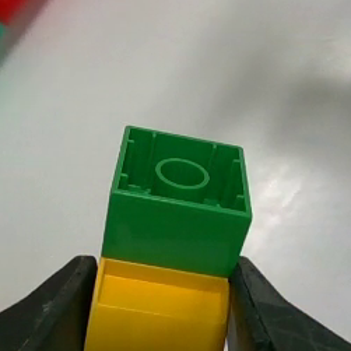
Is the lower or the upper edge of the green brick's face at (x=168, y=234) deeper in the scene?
The lower edge.
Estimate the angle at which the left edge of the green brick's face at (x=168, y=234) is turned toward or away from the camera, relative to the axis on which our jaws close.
Away from the camera by 3 deg.
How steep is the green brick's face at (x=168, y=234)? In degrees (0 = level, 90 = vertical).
46 deg.
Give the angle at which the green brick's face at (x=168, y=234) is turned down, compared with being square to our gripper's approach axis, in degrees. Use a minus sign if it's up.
-15
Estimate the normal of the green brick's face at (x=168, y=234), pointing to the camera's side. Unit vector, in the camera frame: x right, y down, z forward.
(-0.05, 0.54, -0.84)
